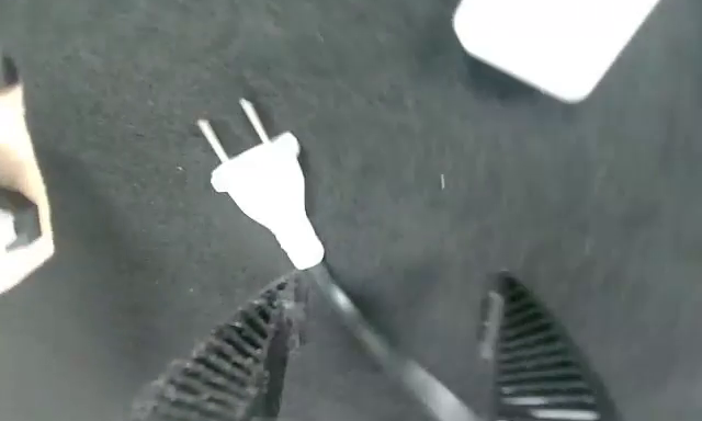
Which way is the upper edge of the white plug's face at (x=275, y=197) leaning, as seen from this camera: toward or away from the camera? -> Toward.
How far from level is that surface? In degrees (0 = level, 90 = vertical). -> 1 degree.
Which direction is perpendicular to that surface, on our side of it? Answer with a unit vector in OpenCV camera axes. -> [-0.07, 0.43, -0.90]
